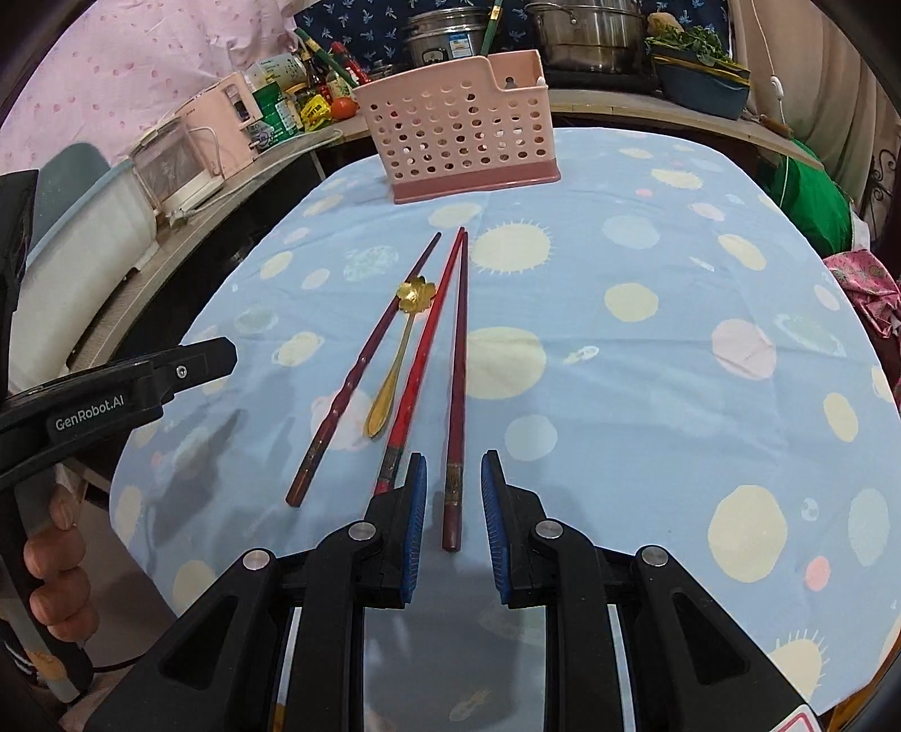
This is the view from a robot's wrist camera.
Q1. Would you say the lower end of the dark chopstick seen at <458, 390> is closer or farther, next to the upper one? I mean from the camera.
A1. Closer.

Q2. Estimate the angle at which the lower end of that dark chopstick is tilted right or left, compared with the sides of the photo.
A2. Left by 3°.

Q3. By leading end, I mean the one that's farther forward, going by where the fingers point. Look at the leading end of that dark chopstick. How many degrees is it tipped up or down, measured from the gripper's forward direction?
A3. Up by 39°.

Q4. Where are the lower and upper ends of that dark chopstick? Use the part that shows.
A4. <450, 552> and <465, 228>

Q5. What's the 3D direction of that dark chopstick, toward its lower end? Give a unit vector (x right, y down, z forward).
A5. x=-0.05, y=0.79, z=-0.61

